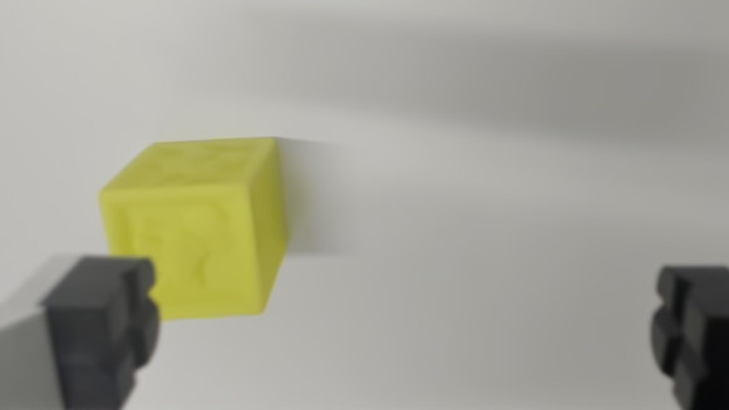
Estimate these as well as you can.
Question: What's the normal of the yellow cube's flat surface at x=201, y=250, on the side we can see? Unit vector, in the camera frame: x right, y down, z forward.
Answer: (-0.05, 0.37, -0.93)

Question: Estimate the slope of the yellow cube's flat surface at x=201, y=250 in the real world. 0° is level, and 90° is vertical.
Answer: 1°

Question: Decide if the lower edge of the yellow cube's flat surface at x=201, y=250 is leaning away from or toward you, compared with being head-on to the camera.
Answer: away

